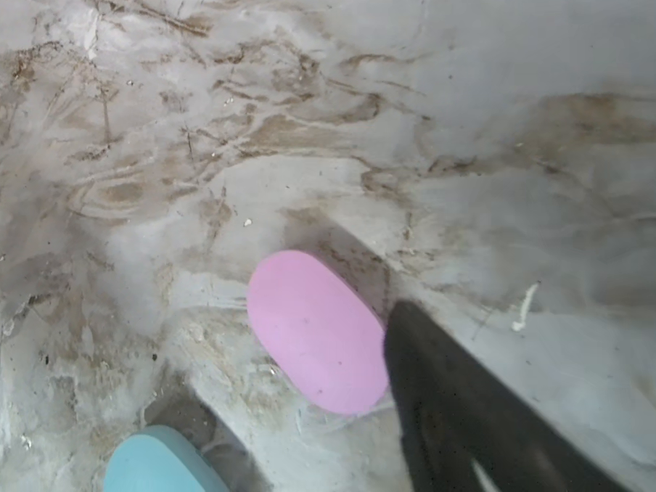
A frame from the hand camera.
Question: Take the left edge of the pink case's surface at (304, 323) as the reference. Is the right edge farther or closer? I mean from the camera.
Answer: Closer

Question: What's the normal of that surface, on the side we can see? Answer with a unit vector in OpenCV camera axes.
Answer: [-0.31, 0.01, -0.95]

